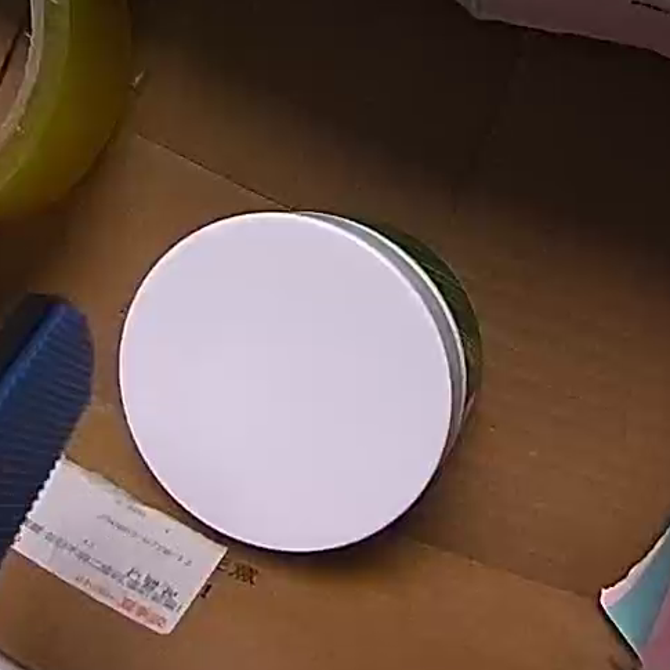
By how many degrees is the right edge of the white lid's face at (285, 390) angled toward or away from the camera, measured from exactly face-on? toward by 18 deg
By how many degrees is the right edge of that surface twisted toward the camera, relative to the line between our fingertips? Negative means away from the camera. 7
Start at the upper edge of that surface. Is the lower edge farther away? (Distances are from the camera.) yes
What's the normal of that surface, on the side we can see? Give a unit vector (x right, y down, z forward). (-0.24, 0.16, -0.96)
